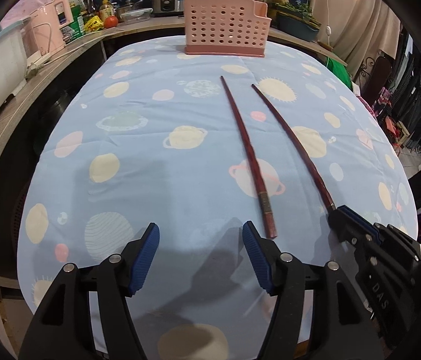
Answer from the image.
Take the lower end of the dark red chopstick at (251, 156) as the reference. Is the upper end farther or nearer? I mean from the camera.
farther

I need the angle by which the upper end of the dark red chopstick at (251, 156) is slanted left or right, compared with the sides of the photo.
left by 18 deg

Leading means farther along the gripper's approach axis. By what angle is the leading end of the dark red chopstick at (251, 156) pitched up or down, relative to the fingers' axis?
up by 45 deg

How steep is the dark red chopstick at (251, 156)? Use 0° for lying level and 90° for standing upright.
1 deg

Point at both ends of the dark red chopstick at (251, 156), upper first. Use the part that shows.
(220, 76) and (272, 238)

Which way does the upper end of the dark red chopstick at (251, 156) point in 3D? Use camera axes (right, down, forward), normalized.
[-0.12, -0.87, 0.48]

